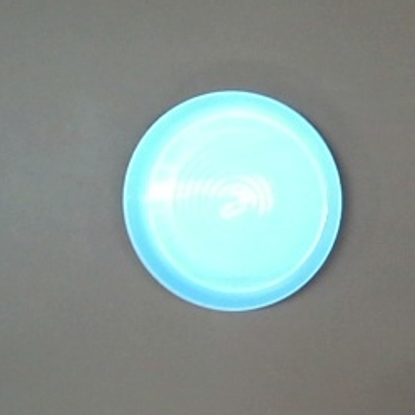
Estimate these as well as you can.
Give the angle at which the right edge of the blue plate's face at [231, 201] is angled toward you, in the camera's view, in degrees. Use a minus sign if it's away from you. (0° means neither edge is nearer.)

10

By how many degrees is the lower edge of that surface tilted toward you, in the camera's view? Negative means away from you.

2

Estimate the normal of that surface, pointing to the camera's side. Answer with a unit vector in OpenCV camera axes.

(-0.20, -0.03, -0.98)

